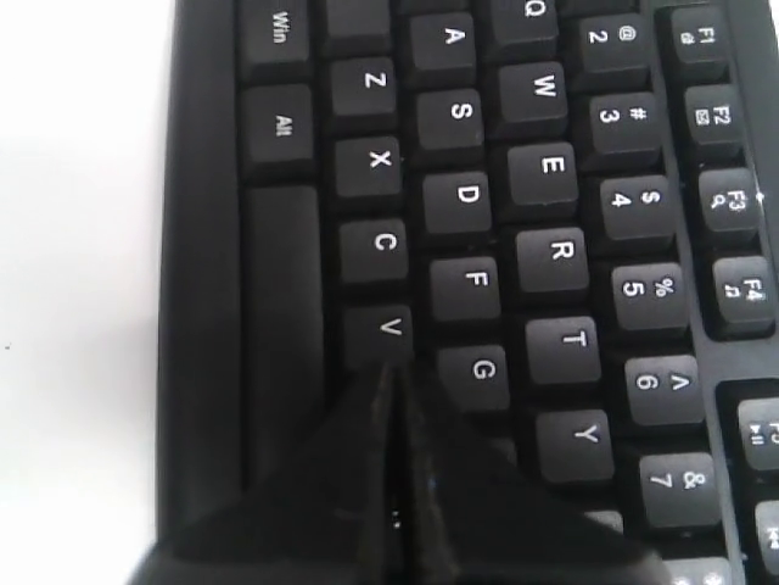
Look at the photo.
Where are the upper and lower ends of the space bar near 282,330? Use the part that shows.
283,186 and 281,482
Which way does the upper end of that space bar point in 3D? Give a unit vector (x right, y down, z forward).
(-0.02, -0.99, 0.13)
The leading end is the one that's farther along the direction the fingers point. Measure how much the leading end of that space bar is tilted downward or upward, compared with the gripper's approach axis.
Upward by 60°
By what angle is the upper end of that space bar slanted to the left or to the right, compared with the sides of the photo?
To the right by 1°
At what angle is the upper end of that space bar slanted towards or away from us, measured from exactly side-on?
Away from us by 4°
